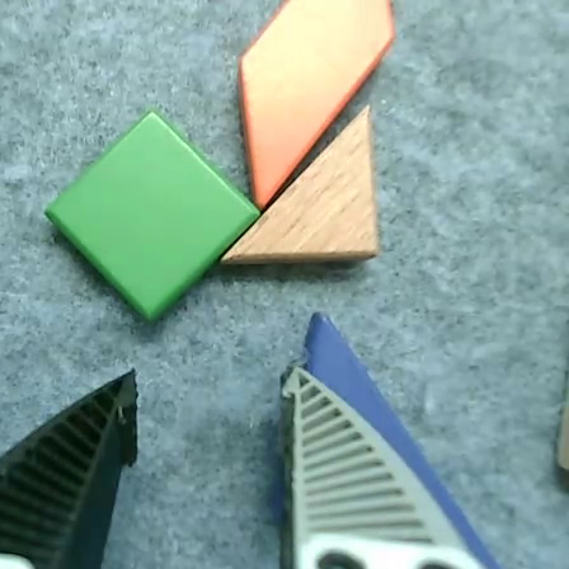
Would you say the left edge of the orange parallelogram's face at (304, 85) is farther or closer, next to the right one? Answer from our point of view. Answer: closer
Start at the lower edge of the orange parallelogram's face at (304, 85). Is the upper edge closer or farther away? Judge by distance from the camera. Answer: farther away
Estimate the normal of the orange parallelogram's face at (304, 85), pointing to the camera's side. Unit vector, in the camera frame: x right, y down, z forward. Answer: (0.14, -0.10, -0.98)
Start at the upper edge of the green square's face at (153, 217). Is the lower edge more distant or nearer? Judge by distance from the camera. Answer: nearer
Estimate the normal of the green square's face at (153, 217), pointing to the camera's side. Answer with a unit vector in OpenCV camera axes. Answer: (0.17, -0.14, -0.98)
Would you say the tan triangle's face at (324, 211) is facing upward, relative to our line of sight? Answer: yes
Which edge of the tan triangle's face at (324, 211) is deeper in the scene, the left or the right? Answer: the right edge
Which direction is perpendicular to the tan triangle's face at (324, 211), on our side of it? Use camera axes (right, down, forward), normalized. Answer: (0.18, -0.14, -0.97)
